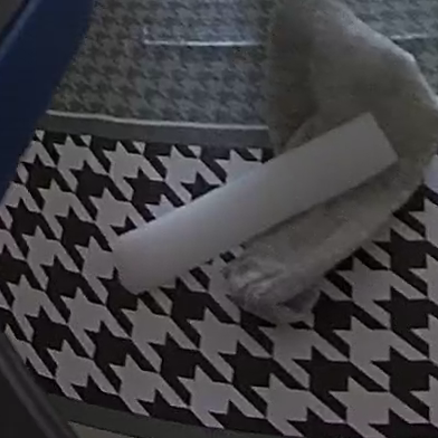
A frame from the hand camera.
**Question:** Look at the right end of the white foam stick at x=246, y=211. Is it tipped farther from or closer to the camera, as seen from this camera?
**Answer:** closer

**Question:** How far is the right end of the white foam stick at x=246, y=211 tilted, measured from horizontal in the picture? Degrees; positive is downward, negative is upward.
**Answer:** -27

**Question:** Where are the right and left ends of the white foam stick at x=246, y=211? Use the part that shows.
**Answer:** x=385, y=133 and x=102, y=276

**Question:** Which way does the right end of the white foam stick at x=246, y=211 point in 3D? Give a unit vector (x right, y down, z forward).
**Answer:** (0.85, -0.48, -0.21)

